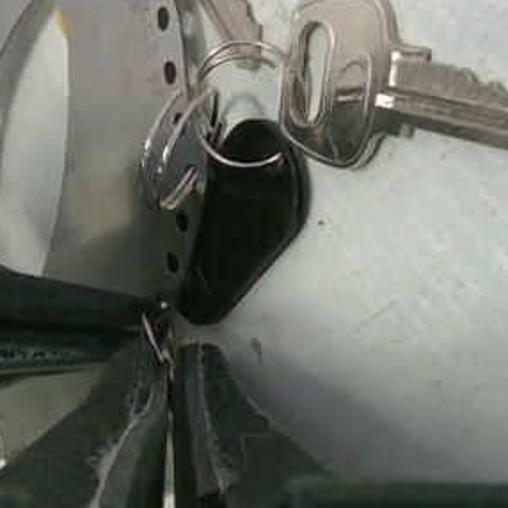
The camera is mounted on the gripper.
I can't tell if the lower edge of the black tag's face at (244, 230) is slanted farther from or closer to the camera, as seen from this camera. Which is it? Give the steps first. Normal (right, down, forward): x=-0.77, y=0.14, z=-0.62
Result: Farther
